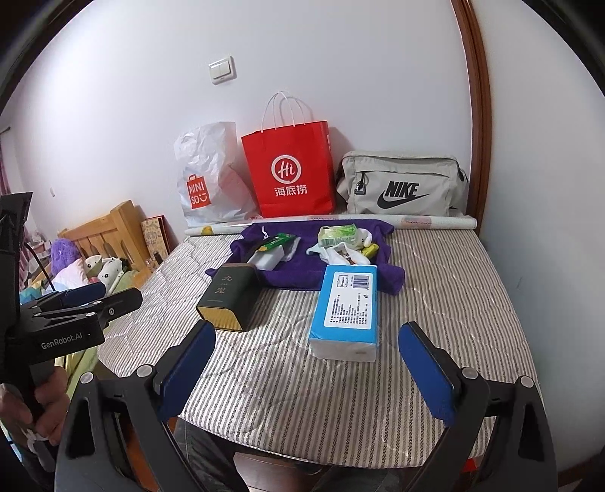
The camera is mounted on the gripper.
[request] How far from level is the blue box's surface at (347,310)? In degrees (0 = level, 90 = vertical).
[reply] 0 deg
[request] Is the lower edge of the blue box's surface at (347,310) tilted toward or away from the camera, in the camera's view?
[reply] toward the camera
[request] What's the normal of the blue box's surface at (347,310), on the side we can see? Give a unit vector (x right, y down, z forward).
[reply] x=-0.15, y=-0.82, z=-0.55
